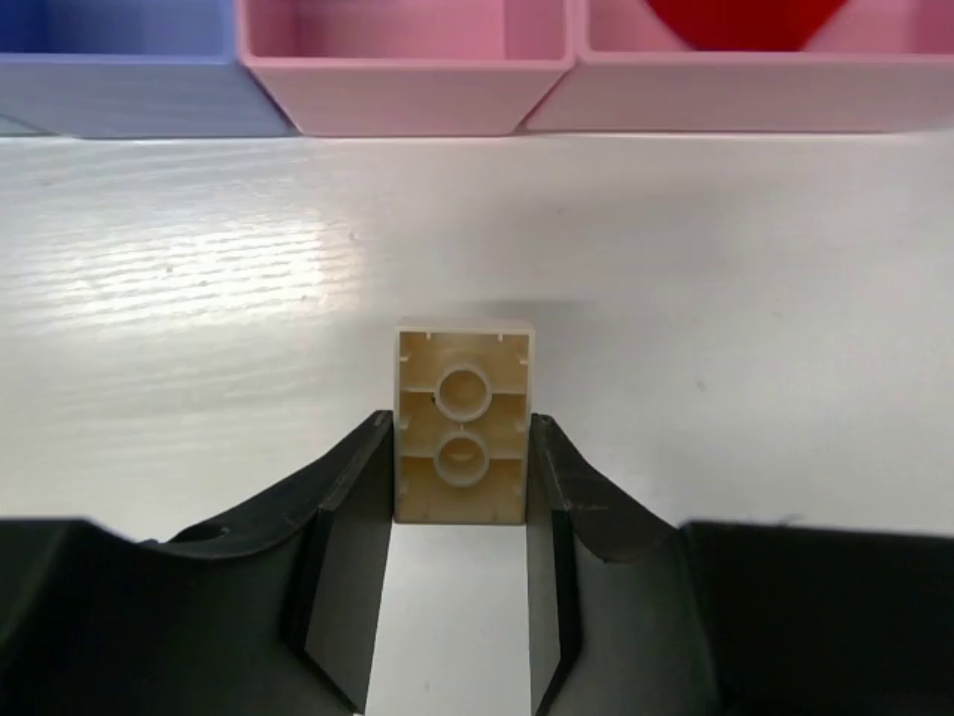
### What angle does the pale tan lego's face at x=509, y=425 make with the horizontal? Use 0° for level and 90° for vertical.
4 deg

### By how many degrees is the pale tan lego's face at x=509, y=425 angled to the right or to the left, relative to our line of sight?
Right by 7 deg

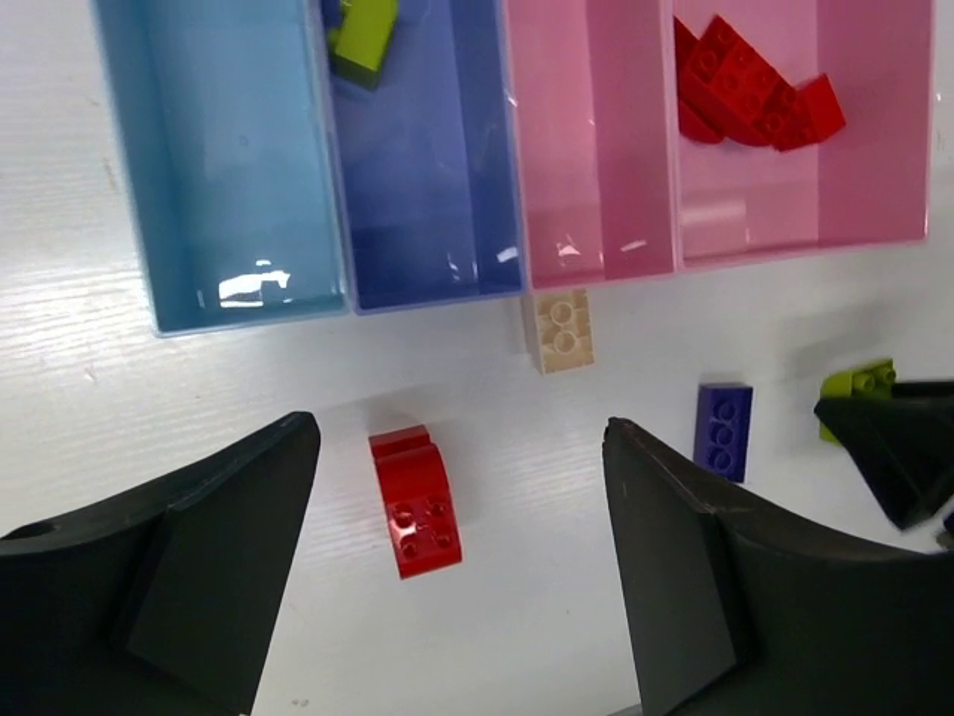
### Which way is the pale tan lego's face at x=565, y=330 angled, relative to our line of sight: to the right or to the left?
Right

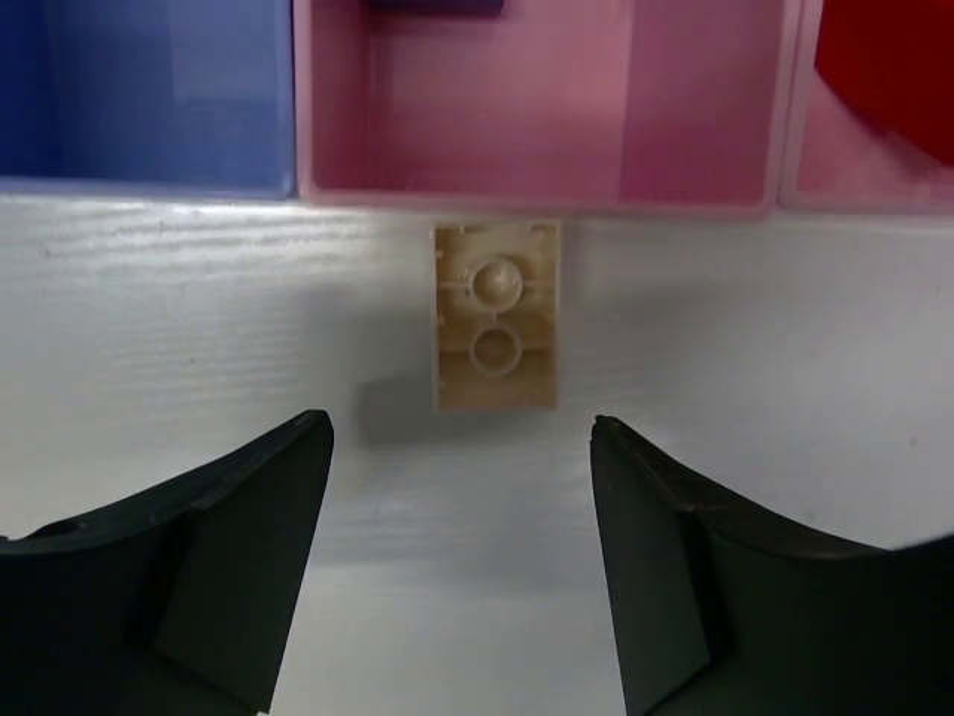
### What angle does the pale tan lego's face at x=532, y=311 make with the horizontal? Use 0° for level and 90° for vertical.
2 deg

